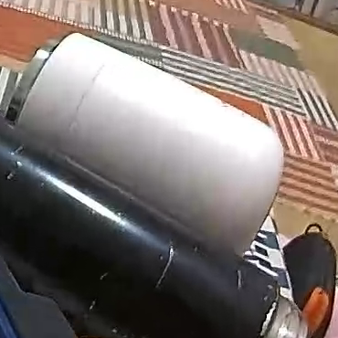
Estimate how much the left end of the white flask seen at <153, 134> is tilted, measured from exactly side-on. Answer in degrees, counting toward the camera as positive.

-7

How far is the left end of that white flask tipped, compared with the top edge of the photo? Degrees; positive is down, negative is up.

-30

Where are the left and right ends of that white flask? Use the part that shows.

<29, 66> and <271, 207>

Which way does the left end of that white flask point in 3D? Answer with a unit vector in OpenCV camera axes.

[-0.87, -0.49, 0.06]

